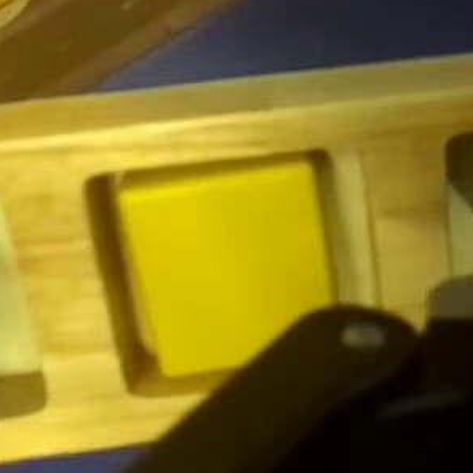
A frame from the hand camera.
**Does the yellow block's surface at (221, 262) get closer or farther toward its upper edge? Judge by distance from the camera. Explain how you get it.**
Normal (right, down, forward): [-0.05, 0.53, -0.85]
Result: Closer.

